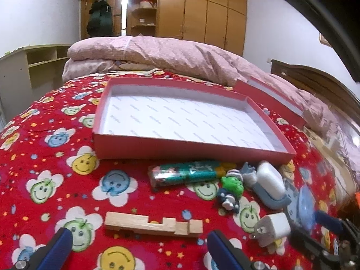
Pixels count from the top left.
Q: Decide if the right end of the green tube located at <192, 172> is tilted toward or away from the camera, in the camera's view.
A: Away from the camera
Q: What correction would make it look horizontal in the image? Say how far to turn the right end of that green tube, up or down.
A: Turn it 6 degrees down
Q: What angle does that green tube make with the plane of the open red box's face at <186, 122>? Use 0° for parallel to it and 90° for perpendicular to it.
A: 1 degree
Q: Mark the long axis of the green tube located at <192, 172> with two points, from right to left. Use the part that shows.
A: <235, 168> and <148, 177>
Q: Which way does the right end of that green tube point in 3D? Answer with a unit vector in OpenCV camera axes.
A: [0.91, -0.03, 0.41]
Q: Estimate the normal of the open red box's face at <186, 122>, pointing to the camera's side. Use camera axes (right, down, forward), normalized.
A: [0.22, -0.79, -0.58]
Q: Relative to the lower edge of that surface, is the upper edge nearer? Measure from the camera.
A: Nope
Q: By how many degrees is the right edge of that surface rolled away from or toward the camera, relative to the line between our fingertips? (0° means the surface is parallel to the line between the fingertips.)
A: 2 degrees away from the camera
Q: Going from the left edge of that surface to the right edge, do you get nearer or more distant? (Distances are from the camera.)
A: More distant
